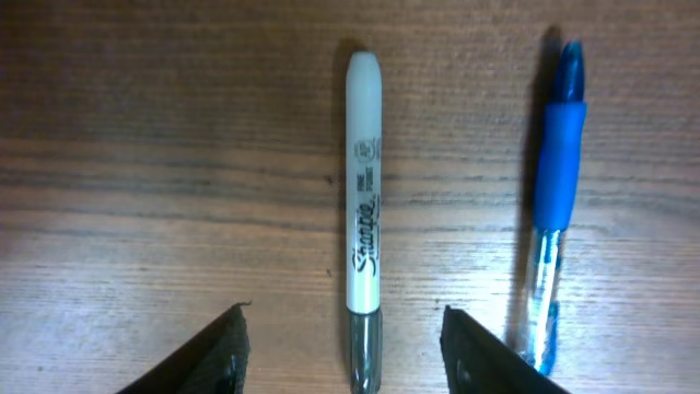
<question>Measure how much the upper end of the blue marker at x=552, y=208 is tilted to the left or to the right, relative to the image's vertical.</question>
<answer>Right by 8 degrees.</answer>
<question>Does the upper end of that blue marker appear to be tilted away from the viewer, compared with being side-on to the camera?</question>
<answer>No.</answer>
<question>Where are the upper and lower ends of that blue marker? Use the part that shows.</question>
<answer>x=575, y=42 and x=528, y=369</answer>
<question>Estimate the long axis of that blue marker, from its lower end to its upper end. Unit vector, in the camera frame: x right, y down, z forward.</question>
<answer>[-0.06, -0.94, -0.34]</answer>
